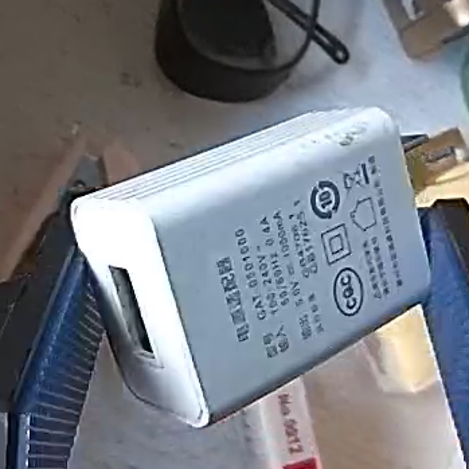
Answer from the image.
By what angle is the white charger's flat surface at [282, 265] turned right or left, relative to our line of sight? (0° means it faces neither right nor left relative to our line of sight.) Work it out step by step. Normal (right, down, forward): (0.55, 0.03, -0.83)
Result: 37 degrees right
